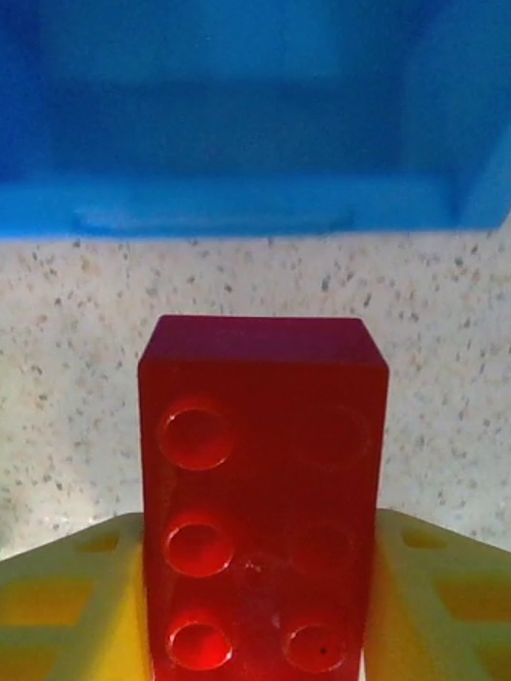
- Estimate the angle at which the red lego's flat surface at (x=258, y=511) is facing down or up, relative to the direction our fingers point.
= up by 15°
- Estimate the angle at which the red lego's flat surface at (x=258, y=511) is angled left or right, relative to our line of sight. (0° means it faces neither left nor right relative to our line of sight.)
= right by 2°
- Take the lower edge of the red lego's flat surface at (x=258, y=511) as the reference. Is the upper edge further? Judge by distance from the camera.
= no
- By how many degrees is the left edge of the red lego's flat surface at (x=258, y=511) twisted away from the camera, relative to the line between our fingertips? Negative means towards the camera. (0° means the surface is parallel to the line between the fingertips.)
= -1
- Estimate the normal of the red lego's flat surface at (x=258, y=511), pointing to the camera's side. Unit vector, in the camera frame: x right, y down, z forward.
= (0.03, 0.23, -0.97)
